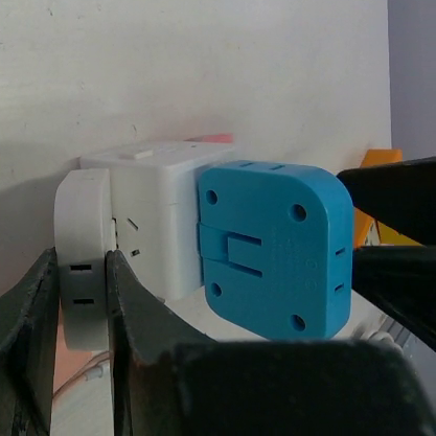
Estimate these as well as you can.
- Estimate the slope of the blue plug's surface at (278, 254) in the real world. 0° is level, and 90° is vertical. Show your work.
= Normal (right, down, forward): x=-0.65, y=0.24, z=-0.72
Up: x=0.82, y=0.10, z=-0.57
Result: 84°.
